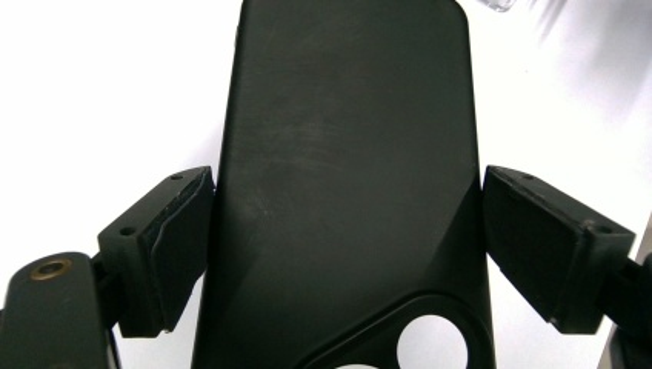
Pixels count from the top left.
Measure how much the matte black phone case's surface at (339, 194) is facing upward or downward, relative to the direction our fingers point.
33 degrees up.

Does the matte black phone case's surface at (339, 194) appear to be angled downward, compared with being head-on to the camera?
No.

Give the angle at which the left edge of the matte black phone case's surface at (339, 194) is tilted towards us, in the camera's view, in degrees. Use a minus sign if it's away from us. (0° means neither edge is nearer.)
7

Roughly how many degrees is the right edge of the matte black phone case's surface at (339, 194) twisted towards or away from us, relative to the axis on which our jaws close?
5 degrees away.

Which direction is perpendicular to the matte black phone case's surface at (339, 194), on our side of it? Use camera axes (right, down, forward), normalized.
[0.08, -0.25, -0.97]

